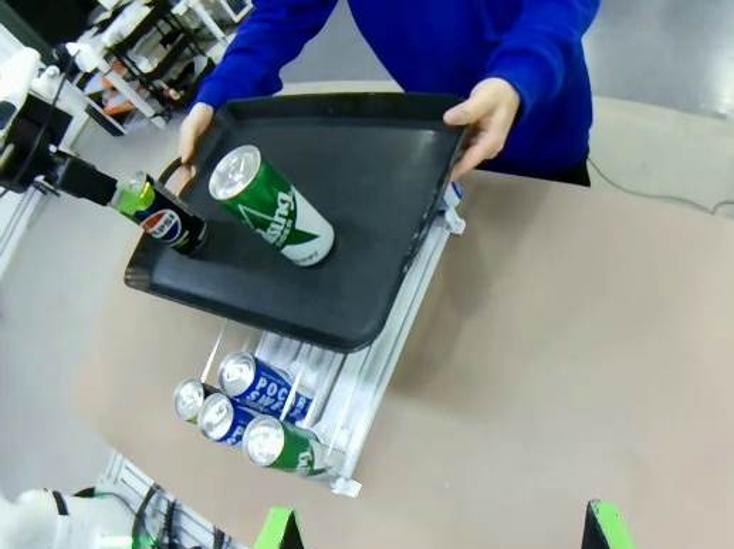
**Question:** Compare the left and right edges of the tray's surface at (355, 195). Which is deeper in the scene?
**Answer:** left

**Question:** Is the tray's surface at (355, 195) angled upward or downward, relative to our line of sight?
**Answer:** up

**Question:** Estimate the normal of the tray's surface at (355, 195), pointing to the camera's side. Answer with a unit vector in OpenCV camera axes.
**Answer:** [-0.44, -0.42, -0.80]

